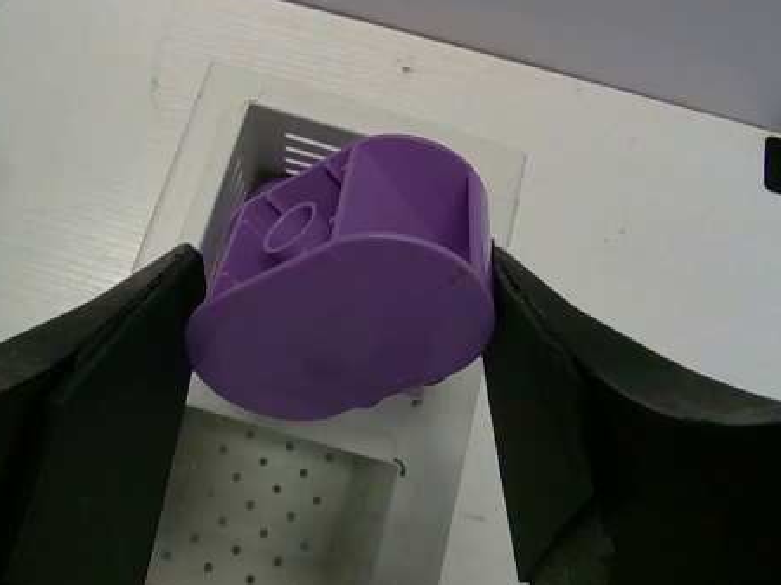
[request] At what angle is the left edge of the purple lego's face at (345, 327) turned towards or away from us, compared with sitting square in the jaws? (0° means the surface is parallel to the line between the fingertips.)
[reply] 5° away
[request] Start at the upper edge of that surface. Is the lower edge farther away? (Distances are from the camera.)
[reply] yes
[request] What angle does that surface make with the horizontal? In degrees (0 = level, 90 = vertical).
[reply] 55°
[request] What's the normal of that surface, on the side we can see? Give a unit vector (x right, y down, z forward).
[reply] [-0.07, 0.70, -0.71]
